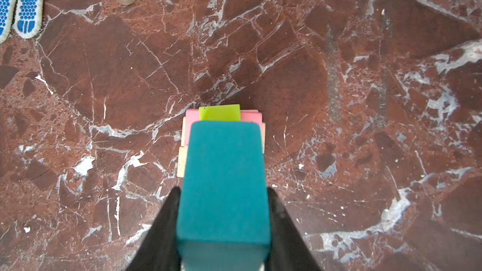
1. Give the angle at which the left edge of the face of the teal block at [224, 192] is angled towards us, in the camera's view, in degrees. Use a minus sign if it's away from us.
2
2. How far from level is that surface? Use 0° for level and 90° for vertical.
40°
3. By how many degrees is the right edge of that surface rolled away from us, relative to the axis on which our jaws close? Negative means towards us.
1
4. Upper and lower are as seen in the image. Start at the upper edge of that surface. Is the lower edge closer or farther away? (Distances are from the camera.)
closer
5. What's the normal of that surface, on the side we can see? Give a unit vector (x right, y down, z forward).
[0.09, -0.54, -0.84]
